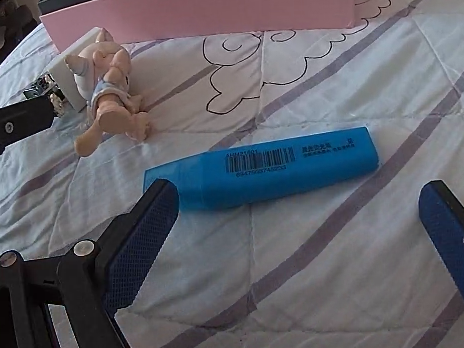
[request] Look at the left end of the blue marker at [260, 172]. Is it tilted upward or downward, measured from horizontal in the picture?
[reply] down
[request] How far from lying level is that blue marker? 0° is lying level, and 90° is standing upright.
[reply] 3°
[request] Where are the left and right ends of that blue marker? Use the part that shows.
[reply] [143, 190] and [376, 147]
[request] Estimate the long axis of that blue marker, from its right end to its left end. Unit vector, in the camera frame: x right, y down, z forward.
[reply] (-0.97, 0.18, 0.14)
